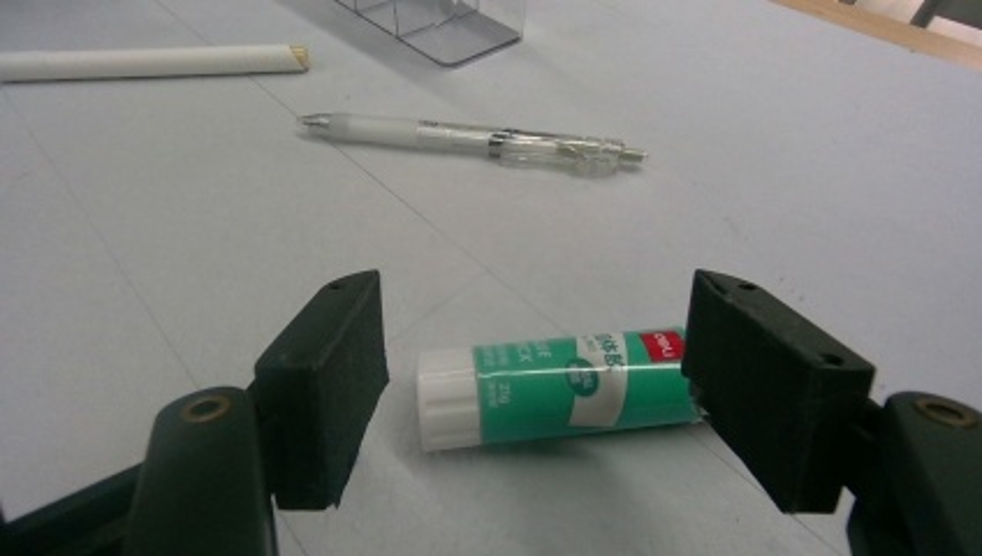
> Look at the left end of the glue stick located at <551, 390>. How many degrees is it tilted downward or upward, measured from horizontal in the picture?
down by 7°
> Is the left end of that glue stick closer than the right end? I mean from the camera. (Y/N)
Y
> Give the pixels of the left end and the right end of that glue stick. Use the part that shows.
<417, 405> and <692, 373>
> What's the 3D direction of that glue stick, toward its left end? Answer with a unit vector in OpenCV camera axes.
[-0.99, 0.09, -0.11]
